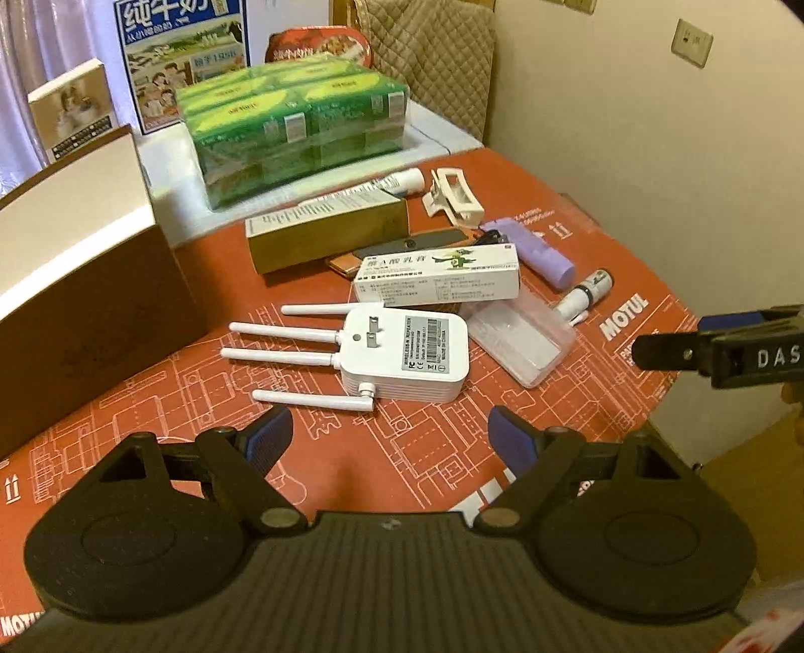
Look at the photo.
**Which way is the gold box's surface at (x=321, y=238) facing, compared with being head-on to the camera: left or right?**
Right.

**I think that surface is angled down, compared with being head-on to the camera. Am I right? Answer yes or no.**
Yes.

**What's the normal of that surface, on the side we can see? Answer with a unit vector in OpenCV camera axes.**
x=0.42, y=0.52, z=-0.74

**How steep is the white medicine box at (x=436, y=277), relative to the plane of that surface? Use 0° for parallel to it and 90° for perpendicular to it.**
34°.

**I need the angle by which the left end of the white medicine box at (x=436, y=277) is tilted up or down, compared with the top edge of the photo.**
5° down.

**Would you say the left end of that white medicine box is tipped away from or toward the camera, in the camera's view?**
Away.

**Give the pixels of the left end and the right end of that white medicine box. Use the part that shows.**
(x=353, y=285) and (x=520, y=271)

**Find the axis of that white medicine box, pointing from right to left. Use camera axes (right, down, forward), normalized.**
x=-0.97, y=0.06, z=0.24

